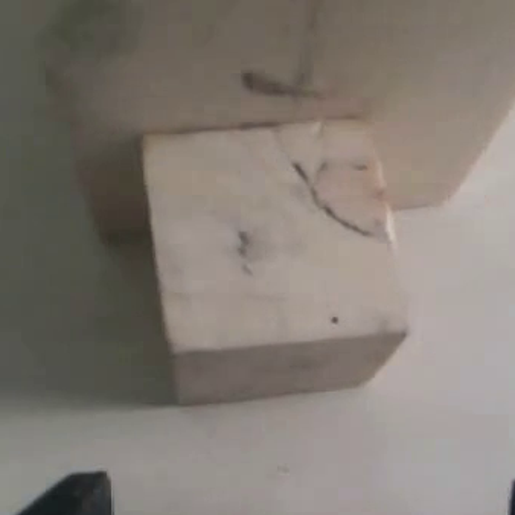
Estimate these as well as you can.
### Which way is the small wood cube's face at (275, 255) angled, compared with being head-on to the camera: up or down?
up

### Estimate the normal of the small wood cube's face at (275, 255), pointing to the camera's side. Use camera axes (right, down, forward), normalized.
x=0.07, y=-0.37, z=-0.92

